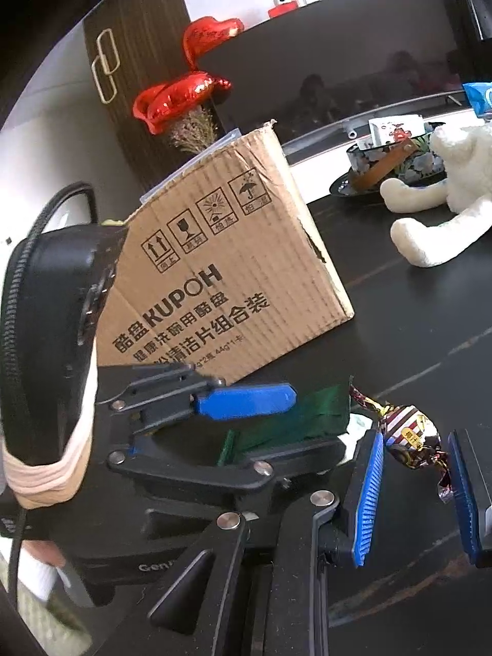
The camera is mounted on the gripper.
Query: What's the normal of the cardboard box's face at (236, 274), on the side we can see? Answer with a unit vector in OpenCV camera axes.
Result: (0.01, 0.60, -0.80)
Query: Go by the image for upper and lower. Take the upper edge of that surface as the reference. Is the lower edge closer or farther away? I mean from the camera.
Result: farther away
